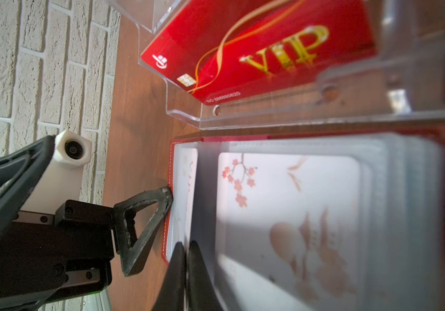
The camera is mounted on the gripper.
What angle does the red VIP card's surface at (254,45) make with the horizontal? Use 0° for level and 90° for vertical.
74 deg

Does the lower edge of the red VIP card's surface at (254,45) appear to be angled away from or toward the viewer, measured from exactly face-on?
away from the viewer

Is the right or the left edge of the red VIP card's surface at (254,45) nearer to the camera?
the right edge

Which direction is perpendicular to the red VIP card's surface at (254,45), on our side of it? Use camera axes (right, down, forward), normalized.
[-0.29, 0.93, -0.20]

